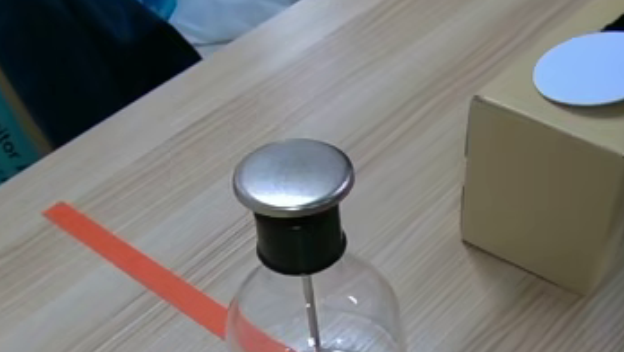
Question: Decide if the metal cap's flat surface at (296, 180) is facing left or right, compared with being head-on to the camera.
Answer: Left

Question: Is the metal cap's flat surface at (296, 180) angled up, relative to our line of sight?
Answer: Yes

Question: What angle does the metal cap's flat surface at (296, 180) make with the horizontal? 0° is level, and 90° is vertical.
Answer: 1 degree

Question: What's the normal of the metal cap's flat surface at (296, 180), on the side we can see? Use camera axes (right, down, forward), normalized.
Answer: x=-0.11, y=-0.80, z=-0.59

